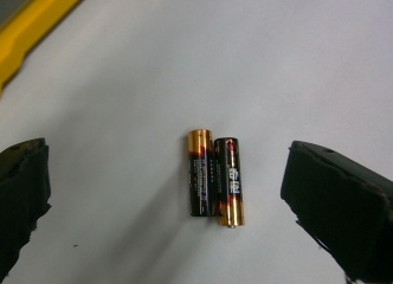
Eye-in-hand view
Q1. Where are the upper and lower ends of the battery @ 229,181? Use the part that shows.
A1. 226,137 and 232,226

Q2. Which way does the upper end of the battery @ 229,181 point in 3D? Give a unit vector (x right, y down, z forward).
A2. (-0.05, -0.98, 0.20)

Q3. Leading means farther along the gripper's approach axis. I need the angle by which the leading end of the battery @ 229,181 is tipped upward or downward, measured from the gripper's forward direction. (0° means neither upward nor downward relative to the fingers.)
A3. 61° upward

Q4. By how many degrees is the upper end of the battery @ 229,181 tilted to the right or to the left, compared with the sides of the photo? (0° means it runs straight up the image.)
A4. 4° to the left

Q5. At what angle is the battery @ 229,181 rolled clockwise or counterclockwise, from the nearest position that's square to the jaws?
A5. 0°

